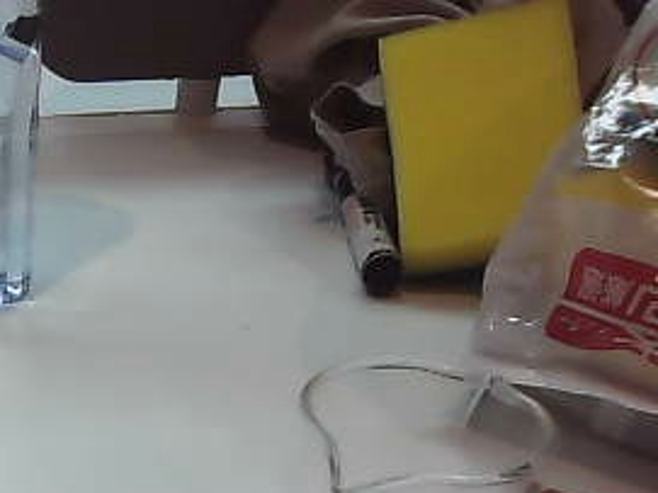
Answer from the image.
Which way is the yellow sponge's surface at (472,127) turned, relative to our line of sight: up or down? Up.
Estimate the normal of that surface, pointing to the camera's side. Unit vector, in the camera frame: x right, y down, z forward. x=-0.13, y=-0.41, z=-0.90
